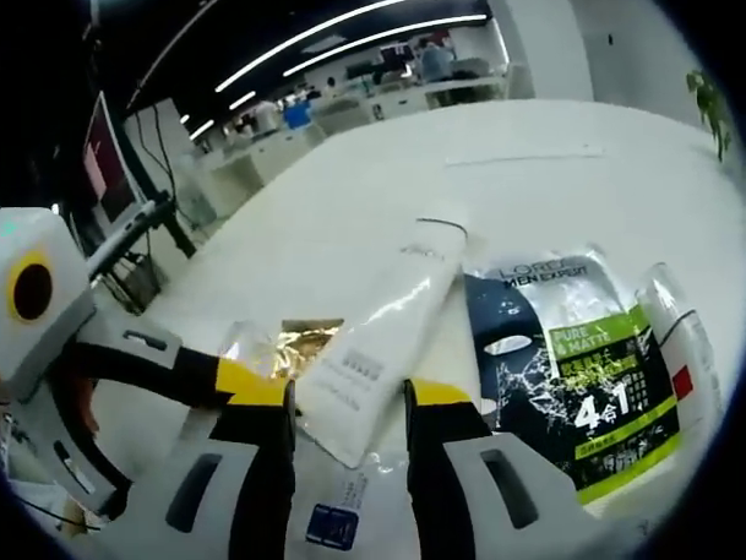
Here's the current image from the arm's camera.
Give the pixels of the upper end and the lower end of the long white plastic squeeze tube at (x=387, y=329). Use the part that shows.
(x=452, y=205) and (x=311, y=445)
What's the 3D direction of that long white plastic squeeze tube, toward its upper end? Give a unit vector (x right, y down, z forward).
[0.49, -0.76, 0.42]
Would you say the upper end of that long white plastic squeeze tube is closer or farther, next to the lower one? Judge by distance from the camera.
Farther
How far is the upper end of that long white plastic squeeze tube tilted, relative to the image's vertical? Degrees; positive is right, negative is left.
30
